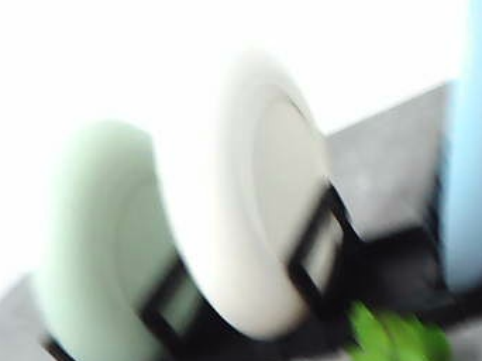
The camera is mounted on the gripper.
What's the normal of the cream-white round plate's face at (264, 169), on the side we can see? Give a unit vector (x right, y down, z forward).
[0.87, -0.14, -0.48]
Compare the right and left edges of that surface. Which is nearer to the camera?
Left.
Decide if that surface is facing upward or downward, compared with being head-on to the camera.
Up.
